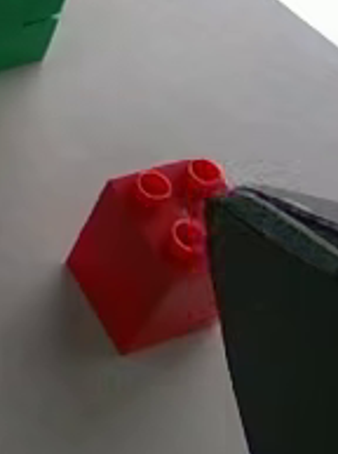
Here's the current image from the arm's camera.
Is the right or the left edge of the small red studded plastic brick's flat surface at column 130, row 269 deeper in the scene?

left

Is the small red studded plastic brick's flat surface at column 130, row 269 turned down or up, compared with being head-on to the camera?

down

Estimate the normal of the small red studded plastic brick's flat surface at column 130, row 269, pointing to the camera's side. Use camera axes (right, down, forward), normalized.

(-0.73, 0.19, -0.65)

